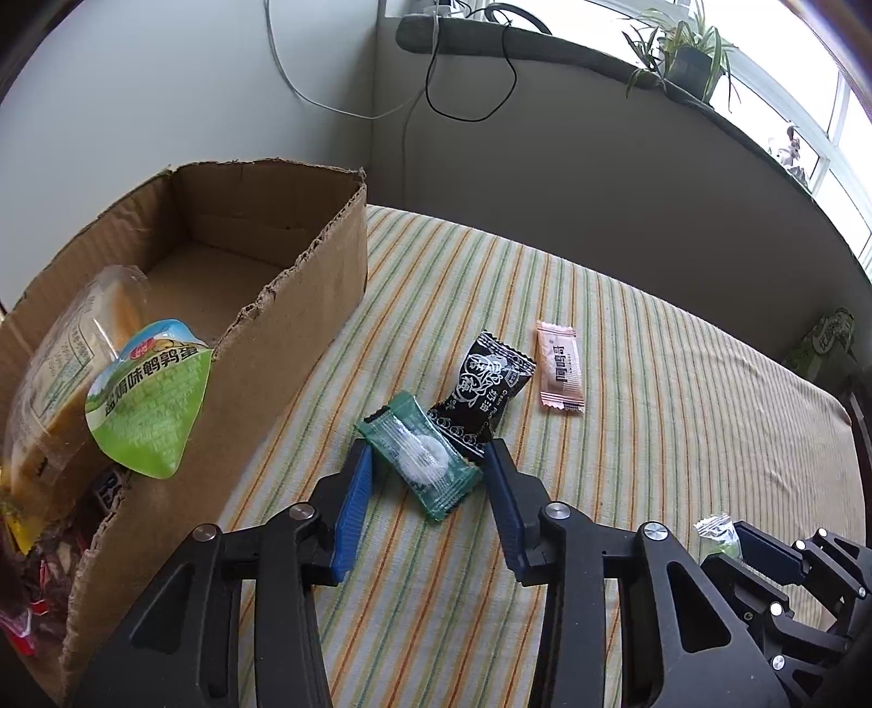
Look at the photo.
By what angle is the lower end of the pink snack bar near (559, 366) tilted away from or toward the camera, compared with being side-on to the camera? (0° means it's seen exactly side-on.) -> Toward by 34 degrees.
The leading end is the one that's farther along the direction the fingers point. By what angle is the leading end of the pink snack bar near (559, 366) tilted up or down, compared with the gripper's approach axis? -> Up by 41 degrees.
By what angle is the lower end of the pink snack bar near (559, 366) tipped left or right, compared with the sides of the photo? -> Right by 5 degrees.
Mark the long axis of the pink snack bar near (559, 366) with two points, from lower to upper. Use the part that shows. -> (562, 413) and (555, 319)
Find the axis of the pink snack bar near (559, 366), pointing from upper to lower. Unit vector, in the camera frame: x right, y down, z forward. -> x=-0.14, y=0.81, z=-0.57
